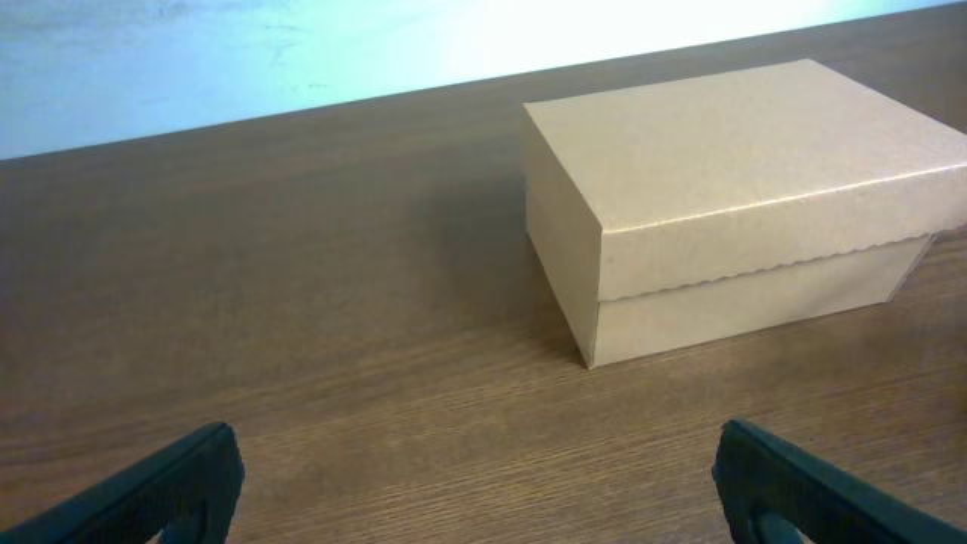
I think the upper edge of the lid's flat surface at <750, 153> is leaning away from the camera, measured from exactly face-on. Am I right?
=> Yes
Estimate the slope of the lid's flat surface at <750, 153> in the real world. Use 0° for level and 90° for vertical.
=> 0 degrees
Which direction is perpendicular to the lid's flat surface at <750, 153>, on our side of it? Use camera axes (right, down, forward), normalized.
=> x=-0.08, y=-0.73, z=-0.68
